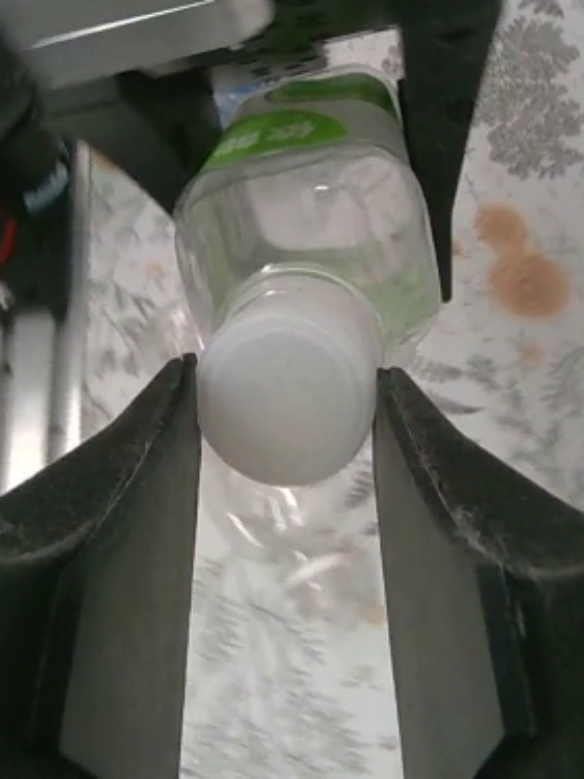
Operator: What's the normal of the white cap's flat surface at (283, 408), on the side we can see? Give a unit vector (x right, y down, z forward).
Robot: x=-0.04, y=0.40, z=-0.92
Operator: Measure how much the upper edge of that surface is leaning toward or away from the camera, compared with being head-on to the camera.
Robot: 25° toward
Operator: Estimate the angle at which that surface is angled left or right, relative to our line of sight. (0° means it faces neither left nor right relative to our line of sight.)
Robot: 3° left
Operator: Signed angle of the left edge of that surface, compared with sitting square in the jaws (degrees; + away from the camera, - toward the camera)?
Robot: 2
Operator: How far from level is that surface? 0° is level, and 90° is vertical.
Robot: 47°
